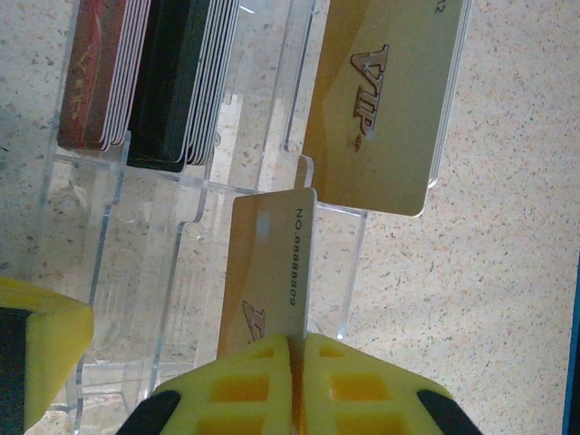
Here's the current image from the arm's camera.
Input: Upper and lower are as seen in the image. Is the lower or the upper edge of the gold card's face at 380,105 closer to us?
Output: the lower edge
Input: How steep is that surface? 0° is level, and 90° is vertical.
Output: 75 degrees
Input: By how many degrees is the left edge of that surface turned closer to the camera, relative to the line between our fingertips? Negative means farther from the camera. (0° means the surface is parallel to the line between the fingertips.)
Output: -48
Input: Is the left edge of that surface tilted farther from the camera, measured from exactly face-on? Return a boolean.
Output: true
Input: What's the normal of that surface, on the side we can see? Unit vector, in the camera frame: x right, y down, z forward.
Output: (-0.75, -0.10, -0.65)
